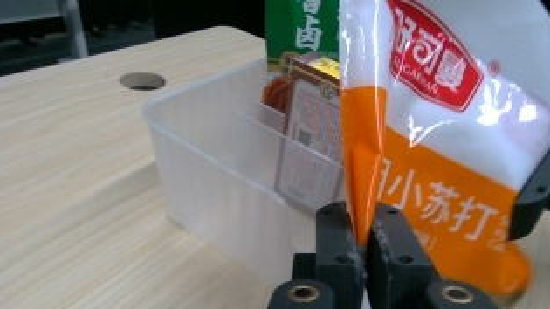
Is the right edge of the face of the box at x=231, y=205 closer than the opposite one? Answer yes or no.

yes

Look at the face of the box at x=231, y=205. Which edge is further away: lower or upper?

the lower edge

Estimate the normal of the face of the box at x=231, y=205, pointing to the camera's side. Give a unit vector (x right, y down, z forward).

[-0.60, 0.49, -0.64]

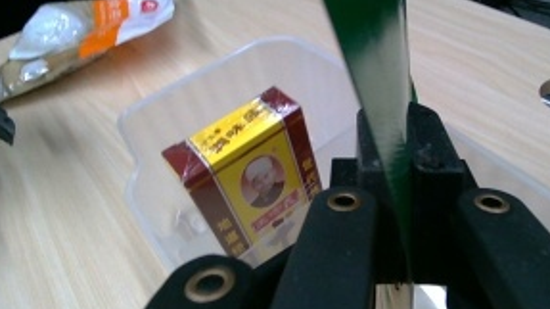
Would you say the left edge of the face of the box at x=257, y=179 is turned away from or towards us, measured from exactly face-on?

towards us

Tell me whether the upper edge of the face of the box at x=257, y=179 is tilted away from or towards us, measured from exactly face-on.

towards us

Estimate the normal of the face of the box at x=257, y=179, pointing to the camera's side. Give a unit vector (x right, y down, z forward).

[0.53, 0.54, -0.66]

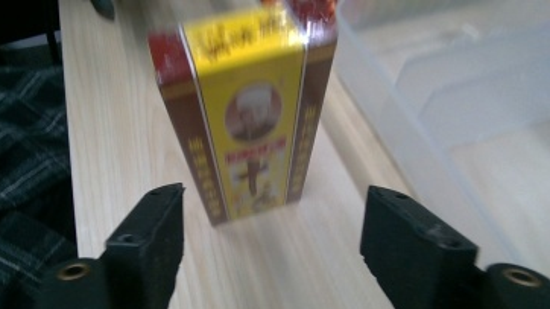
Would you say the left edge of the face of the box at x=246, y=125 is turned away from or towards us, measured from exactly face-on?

towards us

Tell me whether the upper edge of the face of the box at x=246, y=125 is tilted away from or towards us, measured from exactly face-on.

towards us

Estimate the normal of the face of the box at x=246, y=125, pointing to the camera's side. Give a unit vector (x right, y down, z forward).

[0.34, 0.78, -0.52]

